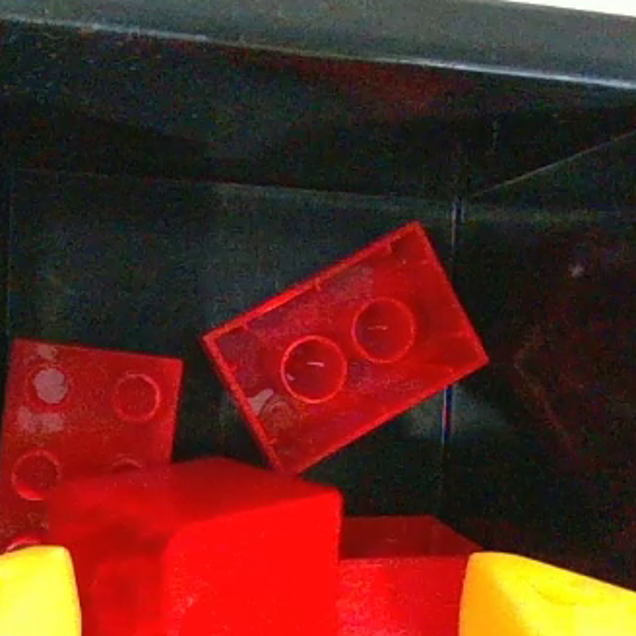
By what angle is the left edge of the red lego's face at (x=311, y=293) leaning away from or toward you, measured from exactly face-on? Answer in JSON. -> {"direction": "toward", "degrees": 8}
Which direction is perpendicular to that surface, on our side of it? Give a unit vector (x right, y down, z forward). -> (0.15, -0.04, -0.99)
